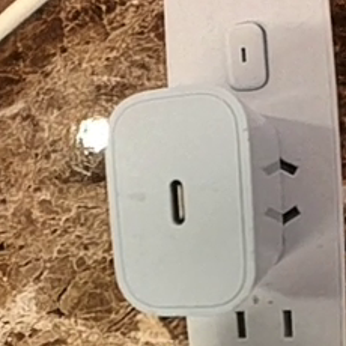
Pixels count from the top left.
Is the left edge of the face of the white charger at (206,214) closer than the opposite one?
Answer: nope
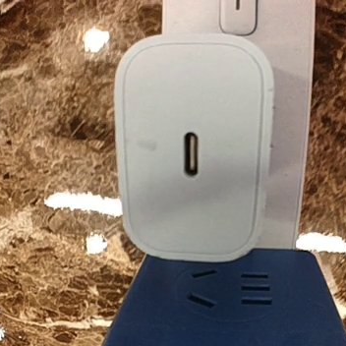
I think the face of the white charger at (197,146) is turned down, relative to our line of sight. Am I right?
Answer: yep
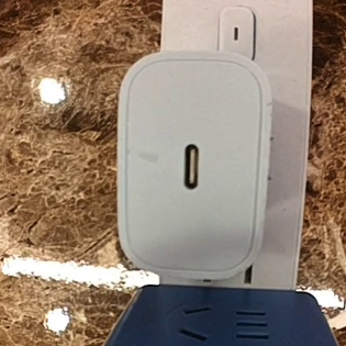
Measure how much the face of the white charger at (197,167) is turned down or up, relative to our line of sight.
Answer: 5° down
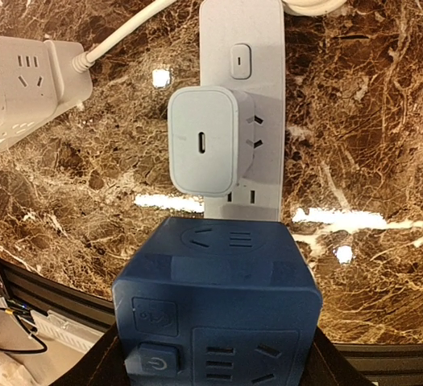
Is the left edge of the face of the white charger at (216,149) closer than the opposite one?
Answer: nope
